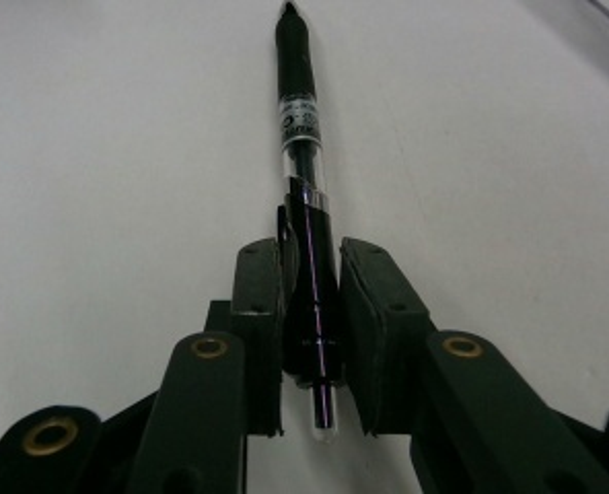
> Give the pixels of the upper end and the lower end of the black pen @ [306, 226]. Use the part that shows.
[293, 2] and [318, 441]
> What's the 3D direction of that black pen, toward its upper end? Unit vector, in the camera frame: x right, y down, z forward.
[-0.05, -0.90, 0.43]
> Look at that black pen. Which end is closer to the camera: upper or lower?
Lower
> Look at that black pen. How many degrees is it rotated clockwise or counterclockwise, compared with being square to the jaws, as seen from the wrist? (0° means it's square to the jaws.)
Counterclockwise by 1 degree
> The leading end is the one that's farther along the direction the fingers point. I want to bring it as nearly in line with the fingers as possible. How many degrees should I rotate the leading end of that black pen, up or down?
Turn it down by 46 degrees
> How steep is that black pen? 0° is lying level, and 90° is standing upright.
1 degree
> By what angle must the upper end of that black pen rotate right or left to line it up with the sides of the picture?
Turn it right by 3 degrees
